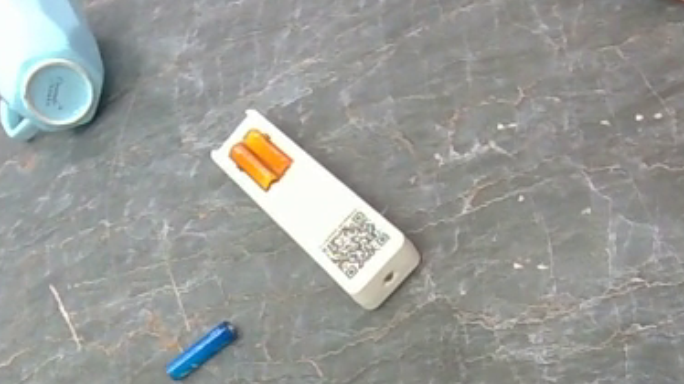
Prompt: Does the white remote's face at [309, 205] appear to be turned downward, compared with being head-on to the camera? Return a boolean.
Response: false

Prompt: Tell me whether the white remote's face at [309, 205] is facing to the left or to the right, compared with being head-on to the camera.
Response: left

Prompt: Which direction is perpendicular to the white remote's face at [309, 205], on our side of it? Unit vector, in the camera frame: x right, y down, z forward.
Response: x=-0.51, y=-0.54, z=-0.67

